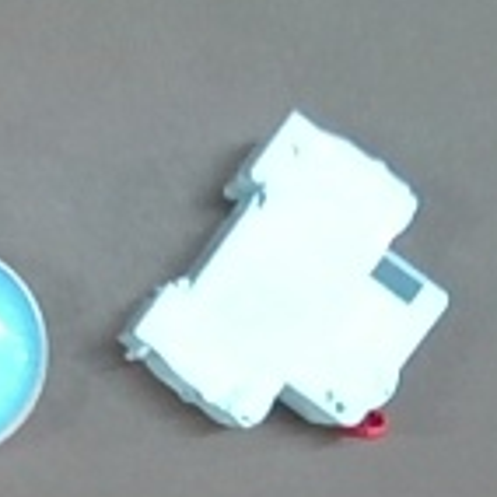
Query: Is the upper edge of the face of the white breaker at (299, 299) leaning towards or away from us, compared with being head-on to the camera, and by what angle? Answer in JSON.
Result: {"direction": "away", "degrees": 4}
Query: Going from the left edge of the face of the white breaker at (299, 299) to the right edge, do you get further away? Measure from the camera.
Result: yes
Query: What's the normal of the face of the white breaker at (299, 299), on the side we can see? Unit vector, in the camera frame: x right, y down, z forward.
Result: [0.22, -0.10, -0.97]
